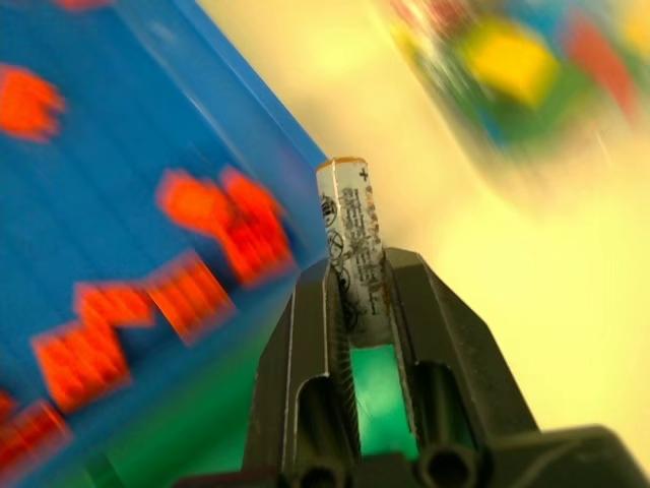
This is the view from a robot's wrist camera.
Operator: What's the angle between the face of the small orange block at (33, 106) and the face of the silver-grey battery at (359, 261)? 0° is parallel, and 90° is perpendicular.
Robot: 23 deg.
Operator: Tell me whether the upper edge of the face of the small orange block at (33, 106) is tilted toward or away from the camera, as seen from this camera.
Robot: Away from the camera.
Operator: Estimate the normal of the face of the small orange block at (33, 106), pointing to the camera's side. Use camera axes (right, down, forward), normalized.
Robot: (0.33, -0.21, -0.92)
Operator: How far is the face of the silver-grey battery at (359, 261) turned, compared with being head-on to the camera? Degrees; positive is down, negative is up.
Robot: -8
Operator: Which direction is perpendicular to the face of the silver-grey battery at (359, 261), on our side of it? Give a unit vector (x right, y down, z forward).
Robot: (-0.05, -0.18, -0.98)
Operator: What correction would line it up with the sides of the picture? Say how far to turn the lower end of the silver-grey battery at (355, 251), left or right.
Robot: Turn it left by 11 deg.
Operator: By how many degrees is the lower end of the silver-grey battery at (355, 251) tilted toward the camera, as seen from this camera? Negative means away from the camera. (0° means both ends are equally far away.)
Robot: 10
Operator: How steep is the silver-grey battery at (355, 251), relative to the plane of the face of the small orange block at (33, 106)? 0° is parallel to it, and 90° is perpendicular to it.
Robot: 2 deg.
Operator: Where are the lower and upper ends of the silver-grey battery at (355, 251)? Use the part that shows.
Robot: (373, 346) and (338, 158)
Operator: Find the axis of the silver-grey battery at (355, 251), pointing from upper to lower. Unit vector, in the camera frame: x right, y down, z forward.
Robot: (0.17, 0.97, -0.20)
